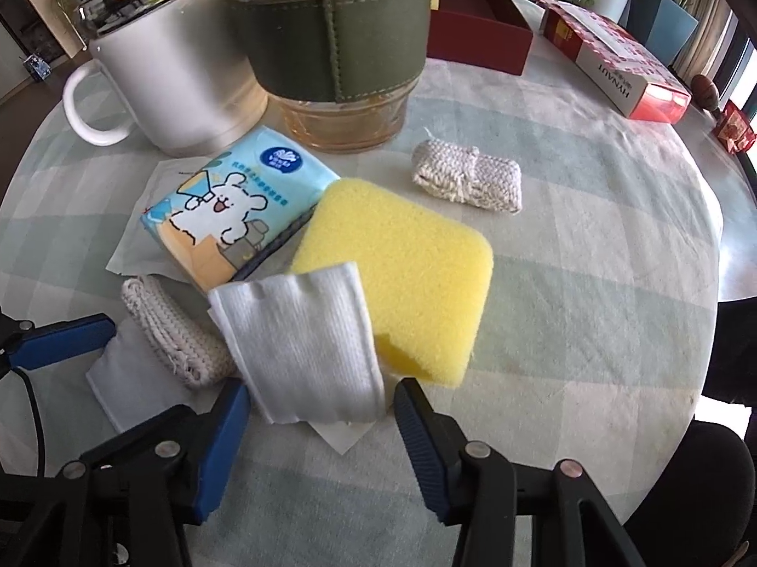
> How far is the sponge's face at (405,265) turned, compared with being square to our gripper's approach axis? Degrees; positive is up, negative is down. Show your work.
Normal (right, down, forward): [0.02, -0.39, -0.92]
Fingers: [-0.17, -0.21, 0.96]
Result: 35
